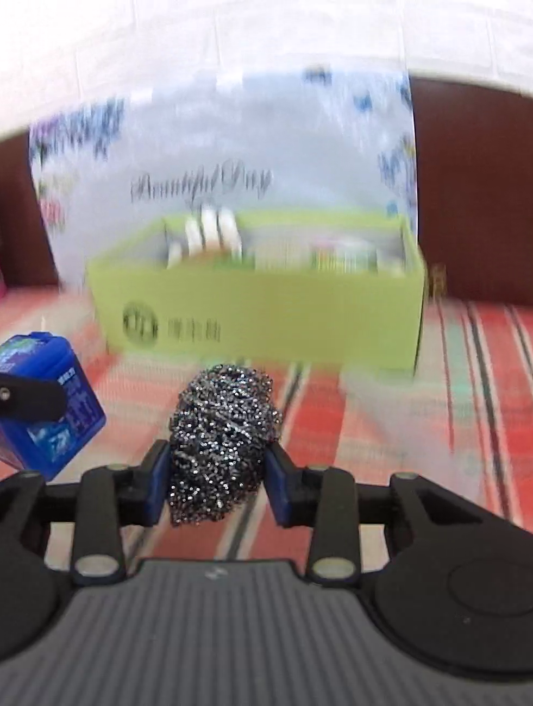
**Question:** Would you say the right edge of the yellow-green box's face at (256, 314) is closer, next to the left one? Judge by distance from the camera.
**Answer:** yep

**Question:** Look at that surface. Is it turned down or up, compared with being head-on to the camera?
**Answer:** down

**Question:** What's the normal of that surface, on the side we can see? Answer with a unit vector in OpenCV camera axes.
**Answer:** (-0.24, 0.56, -0.79)

